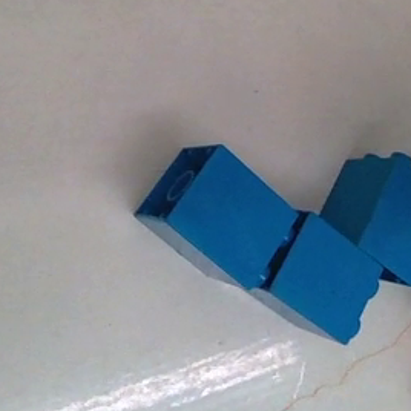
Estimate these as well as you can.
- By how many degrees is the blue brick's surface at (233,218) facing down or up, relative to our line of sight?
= Down by 4°
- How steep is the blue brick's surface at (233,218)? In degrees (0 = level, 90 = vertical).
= 1°
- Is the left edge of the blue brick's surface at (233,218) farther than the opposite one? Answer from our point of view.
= No
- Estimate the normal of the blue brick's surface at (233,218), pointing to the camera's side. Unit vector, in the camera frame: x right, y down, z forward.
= x=0.42, y=0.05, z=-0.91
